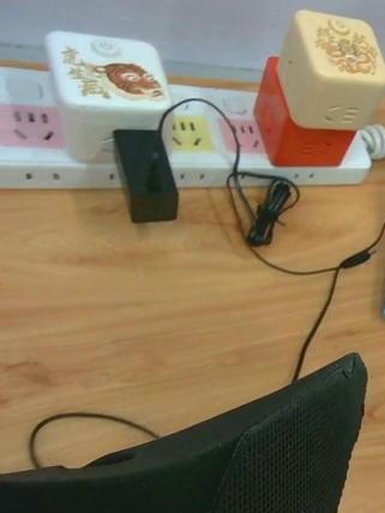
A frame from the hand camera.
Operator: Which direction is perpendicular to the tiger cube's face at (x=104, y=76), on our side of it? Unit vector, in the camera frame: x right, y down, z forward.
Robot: (0.07, -0.44, -0.90)
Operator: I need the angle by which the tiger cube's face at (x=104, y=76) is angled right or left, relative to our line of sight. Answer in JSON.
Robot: {"direction": "right", "degrees": 2}
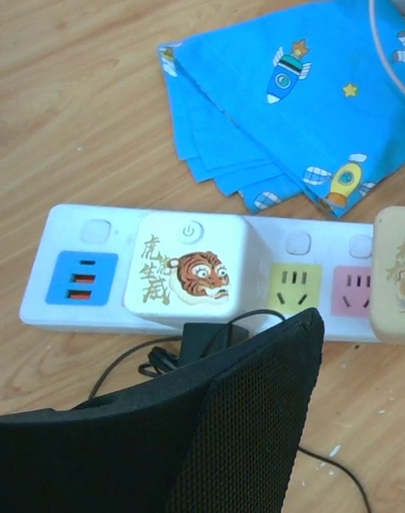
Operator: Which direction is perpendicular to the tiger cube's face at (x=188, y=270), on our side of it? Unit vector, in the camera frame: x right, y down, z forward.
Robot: (-0.34, -0.28, -0.90)
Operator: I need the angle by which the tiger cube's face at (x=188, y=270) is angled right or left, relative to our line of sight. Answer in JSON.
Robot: {"direction": "left", "degrees": 22}
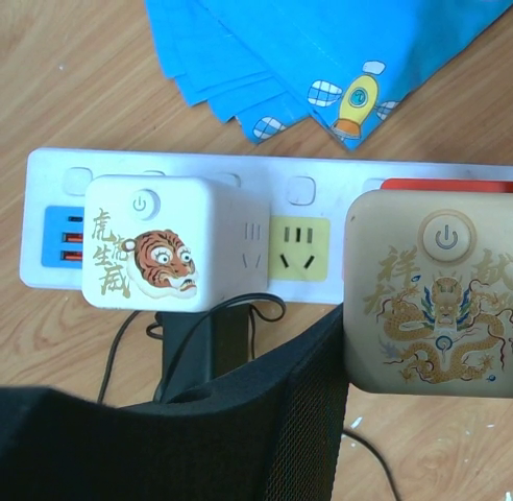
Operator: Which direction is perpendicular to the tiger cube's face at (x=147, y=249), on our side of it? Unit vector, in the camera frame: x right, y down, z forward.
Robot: (-0.43, -0.01, -0.90)
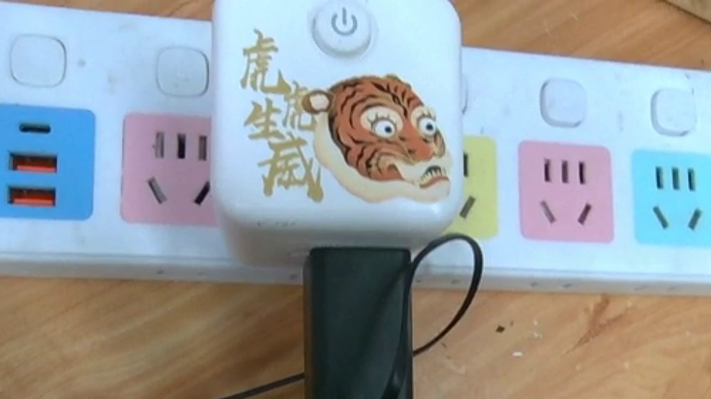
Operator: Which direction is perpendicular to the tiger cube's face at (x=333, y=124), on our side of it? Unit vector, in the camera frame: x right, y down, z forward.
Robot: (0.18, -0.27, -0.95)
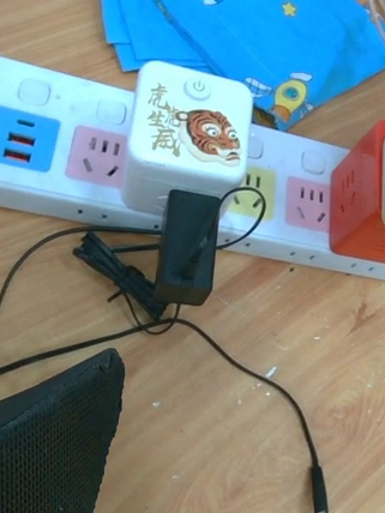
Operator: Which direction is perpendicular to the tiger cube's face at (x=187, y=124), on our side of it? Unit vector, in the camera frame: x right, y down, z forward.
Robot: (0.17, -0.32, -0.93)
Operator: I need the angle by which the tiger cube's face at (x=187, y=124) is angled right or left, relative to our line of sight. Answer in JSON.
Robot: {"direction": "right", "degrees": 11}
